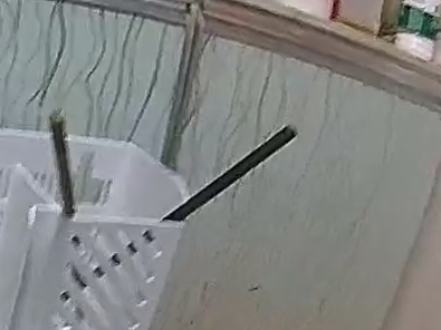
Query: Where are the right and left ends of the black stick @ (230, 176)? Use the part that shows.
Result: (294, 129) and (165, 224)
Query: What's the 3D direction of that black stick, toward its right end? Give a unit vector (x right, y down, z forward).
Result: x=0.78, y=-0.57, z=-0.26
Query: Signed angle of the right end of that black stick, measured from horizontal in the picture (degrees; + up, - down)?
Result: 36
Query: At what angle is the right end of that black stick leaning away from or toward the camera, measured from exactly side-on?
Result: Toward the camera by 15°
